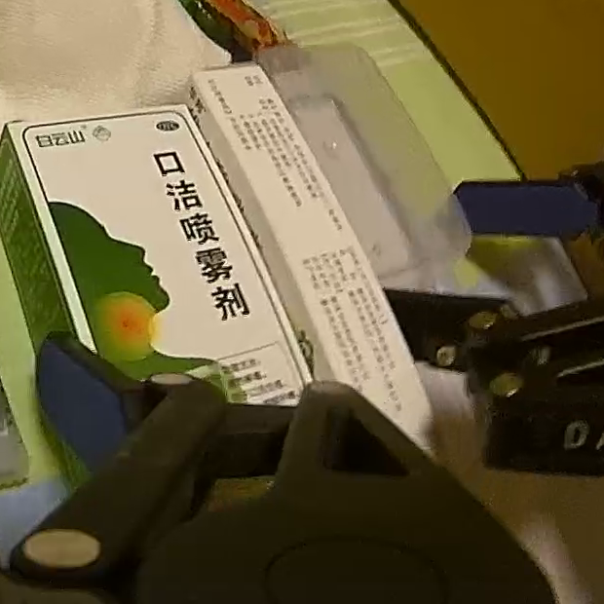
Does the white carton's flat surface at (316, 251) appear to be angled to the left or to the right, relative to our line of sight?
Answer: Right
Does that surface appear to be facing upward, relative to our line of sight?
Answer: Yes
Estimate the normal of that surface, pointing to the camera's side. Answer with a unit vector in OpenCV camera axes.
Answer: x=0.48, y=-0.44, z=-0.76
